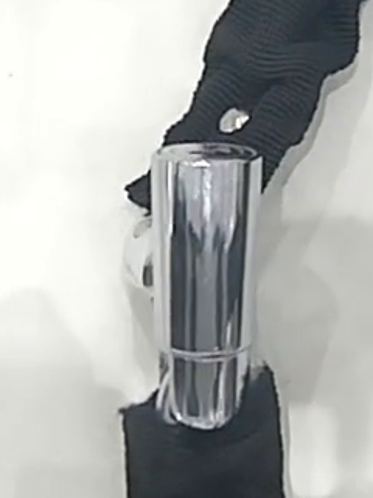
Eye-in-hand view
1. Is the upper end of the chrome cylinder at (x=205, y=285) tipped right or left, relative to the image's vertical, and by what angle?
2 degrees right
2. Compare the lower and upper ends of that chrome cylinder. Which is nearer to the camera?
the upper end
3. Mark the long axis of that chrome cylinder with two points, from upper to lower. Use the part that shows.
(x=211, y=140) and (x=199, y=428)
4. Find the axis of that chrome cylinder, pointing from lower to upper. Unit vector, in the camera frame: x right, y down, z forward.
[0.03, -0.97, -0.23]
